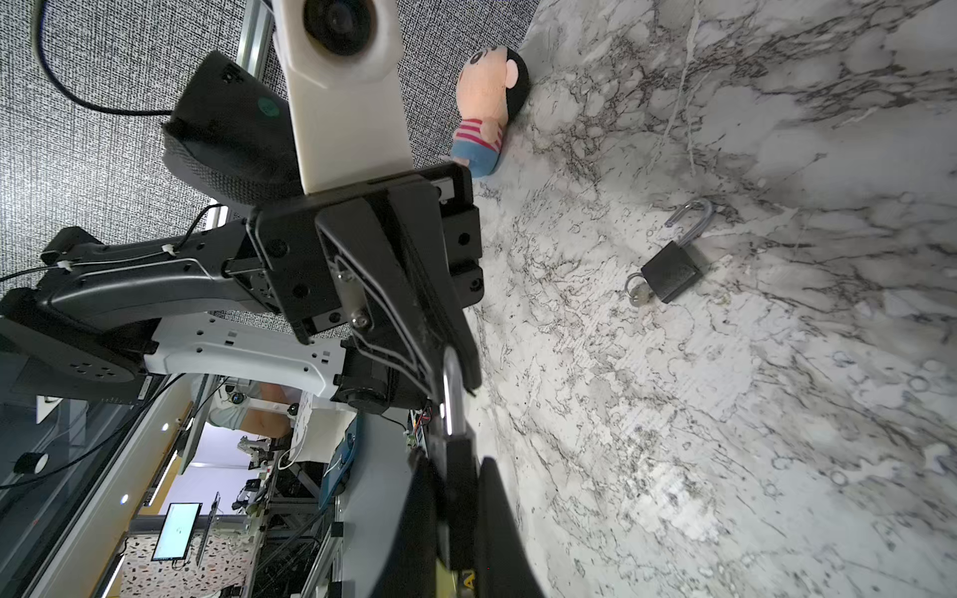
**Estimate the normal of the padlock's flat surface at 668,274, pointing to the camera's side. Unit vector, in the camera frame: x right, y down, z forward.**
(-0.81, -0.31, -0.49)

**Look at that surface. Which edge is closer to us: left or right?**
right

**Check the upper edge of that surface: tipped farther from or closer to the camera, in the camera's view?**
farther

